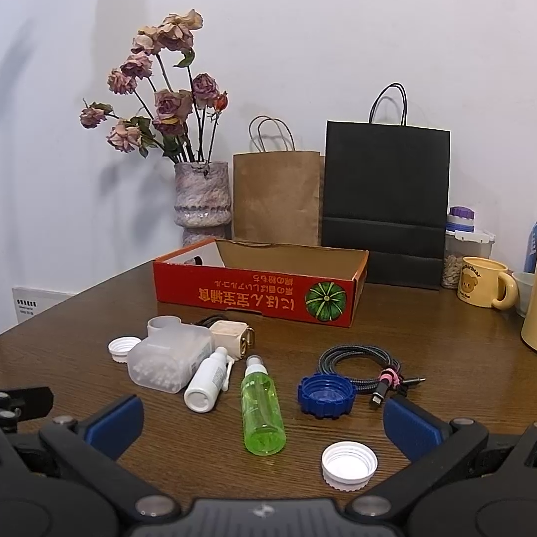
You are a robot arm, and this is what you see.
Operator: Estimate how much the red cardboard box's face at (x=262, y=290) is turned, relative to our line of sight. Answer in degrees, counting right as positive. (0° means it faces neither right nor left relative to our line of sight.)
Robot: -21
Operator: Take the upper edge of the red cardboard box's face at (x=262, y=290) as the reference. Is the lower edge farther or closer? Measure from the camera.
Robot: Farther
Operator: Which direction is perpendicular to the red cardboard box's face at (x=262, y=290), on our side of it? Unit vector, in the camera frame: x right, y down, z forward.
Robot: [-0.32, 0.28, -0.90]
